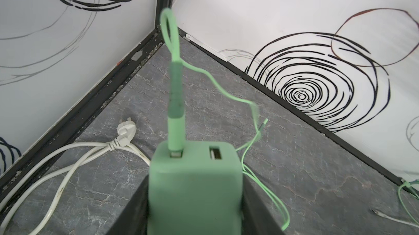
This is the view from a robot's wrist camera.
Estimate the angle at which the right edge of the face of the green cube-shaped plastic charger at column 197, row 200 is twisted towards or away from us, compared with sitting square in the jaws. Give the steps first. Normal (right, down, forward): [0.08, 0.28, -0.96]
Line between the fingertips: [1.00, -0.01, 0.09]
Result: 0 degrees
